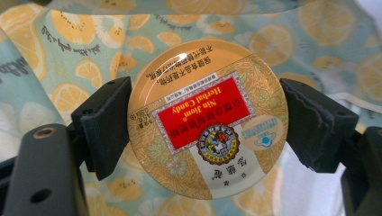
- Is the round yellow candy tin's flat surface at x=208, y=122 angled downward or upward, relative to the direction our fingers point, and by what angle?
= up by 15°
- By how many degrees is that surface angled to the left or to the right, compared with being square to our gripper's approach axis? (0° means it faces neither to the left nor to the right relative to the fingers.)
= left by 1°
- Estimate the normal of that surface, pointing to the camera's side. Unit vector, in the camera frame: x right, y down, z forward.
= [-0.02, 0.04, -1.00]
